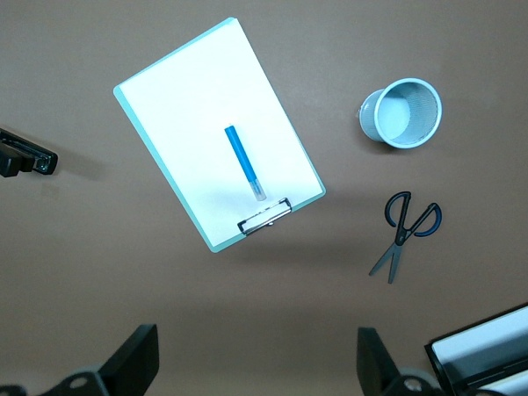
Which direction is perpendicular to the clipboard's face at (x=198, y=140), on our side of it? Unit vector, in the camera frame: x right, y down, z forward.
[-0.06, 0.17, -0.98]
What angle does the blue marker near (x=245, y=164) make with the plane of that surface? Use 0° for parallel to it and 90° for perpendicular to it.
6 degrees
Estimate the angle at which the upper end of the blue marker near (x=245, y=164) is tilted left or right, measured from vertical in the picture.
left by 25 degrees
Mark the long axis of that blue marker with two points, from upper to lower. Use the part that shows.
(x=228, y=127) and (x=262, y=200)
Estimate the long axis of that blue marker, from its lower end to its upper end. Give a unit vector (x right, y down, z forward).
[-0.41, -0.88, -0.24]
